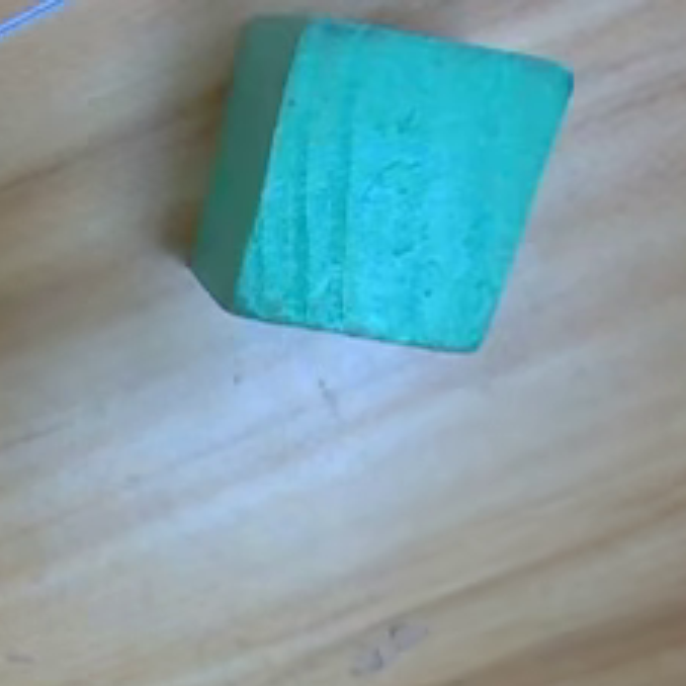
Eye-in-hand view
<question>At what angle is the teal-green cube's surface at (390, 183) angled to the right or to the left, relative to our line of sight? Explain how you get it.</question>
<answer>Normal (right, down, forward): (0.23, 0.22, -0.95)
Result: 15 degrees to the right</answer>
